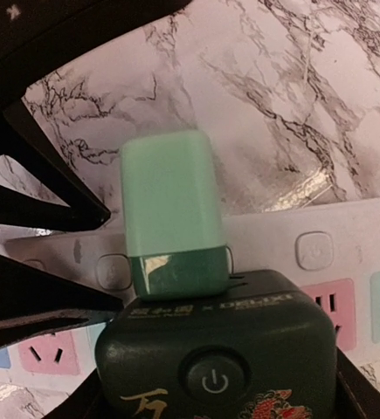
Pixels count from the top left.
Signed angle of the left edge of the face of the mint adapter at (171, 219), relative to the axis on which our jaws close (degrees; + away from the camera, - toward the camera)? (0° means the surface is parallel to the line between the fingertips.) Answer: 0
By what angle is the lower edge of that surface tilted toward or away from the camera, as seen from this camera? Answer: toward by 2°
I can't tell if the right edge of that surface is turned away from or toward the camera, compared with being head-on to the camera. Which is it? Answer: toward
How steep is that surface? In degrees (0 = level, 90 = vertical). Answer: 1°
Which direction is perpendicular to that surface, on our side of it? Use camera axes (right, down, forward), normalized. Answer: x=-0.09, y=-0.06, z=-0.99
